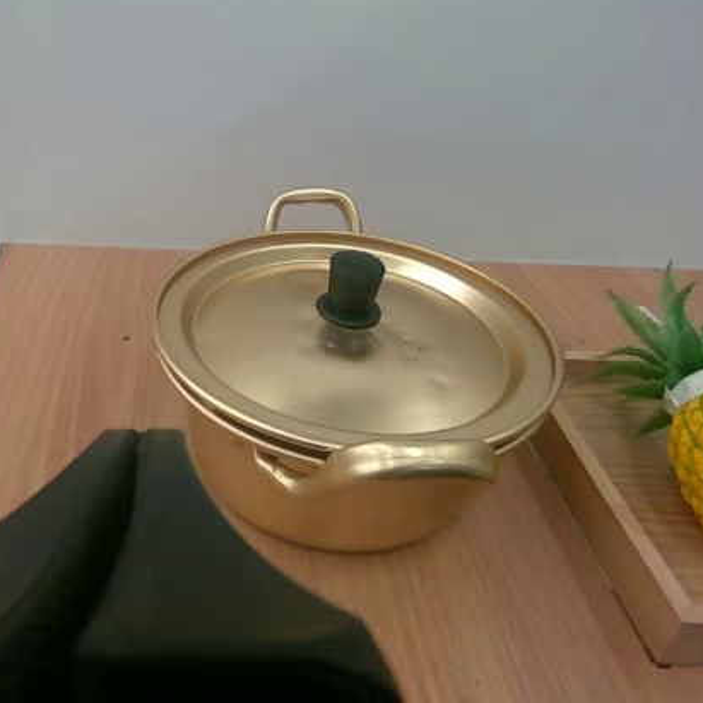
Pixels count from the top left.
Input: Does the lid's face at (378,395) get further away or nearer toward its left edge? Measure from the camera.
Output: Nearer.
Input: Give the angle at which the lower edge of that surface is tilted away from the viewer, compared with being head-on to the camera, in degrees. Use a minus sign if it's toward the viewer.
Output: -53
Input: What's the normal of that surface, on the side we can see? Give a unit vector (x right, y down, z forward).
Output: [0.13, -0.83, -0.55]
